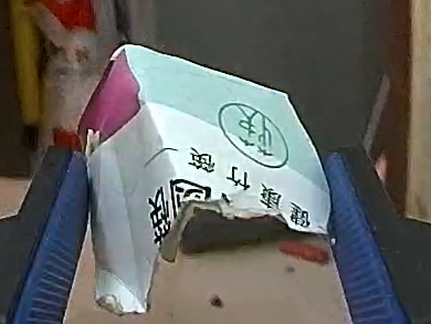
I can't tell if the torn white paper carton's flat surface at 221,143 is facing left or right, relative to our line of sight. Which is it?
right
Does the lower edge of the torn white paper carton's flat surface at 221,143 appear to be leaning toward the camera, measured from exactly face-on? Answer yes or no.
yes
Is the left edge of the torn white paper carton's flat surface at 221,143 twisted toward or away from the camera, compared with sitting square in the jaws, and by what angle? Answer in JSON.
{"direction": "toward", "degrees": 22}
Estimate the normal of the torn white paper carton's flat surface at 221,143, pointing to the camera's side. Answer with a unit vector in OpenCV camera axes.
[0.40, -0.64, -0.66]
